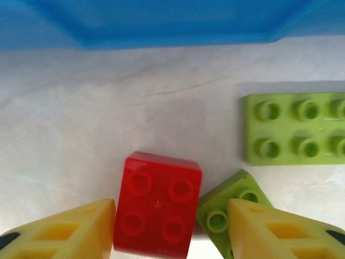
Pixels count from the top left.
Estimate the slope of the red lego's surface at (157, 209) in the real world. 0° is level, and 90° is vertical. 3°
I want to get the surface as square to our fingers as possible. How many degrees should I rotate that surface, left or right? 0°
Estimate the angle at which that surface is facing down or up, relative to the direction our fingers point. 26° up
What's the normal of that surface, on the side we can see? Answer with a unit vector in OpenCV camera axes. x=0.02, y=-0.01, z=-1.00
